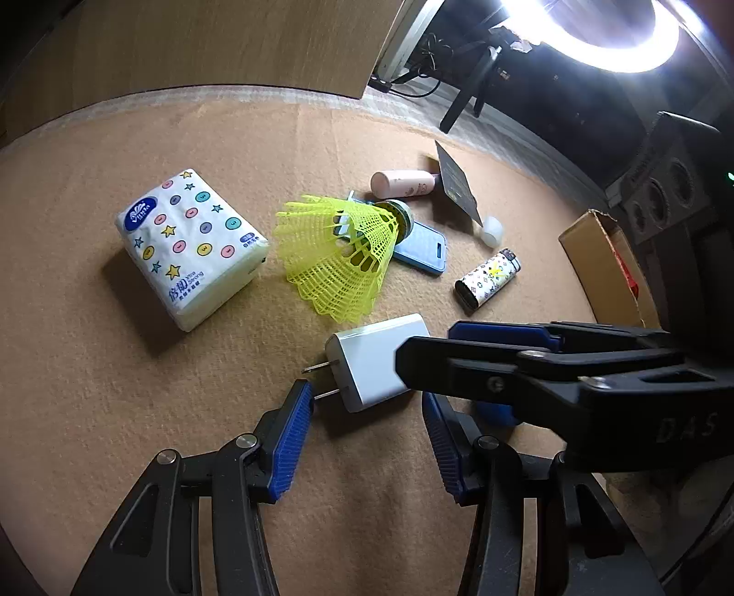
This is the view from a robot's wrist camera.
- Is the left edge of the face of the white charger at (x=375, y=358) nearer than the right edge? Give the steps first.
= Normal (right, down, forward): [0.37, -0.42, -0.83]
Result: Yes.
